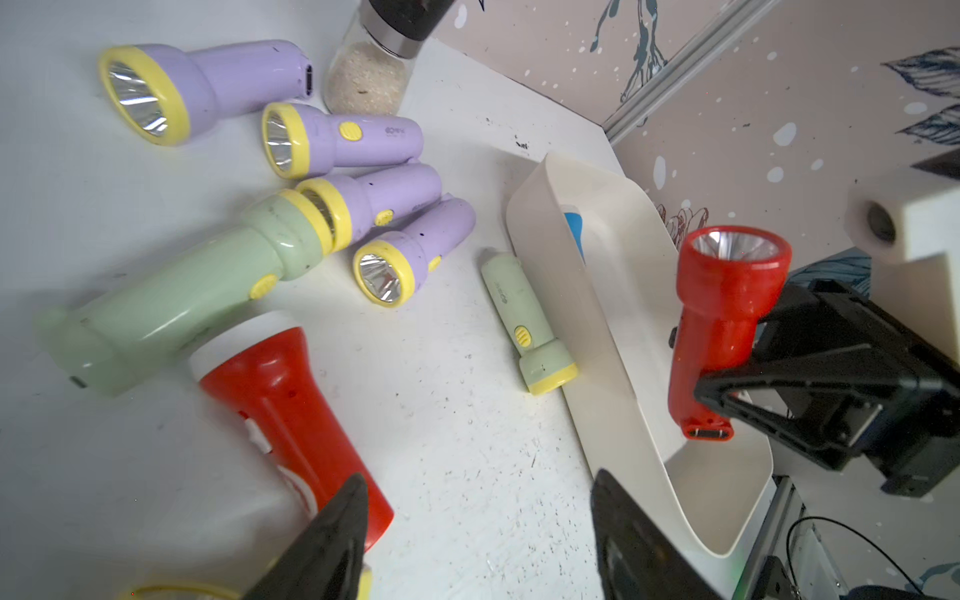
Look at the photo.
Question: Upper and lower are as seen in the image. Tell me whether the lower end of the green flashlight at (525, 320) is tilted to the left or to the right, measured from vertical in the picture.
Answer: Right.

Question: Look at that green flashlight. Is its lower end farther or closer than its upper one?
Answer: Closer.

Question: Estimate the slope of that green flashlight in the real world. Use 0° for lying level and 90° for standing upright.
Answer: 5°.

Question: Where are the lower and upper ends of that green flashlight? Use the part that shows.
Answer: (558, 387) and (493, 256)

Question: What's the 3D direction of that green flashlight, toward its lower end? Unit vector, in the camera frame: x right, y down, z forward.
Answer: x=0.43, y=0.87, z=-0.26

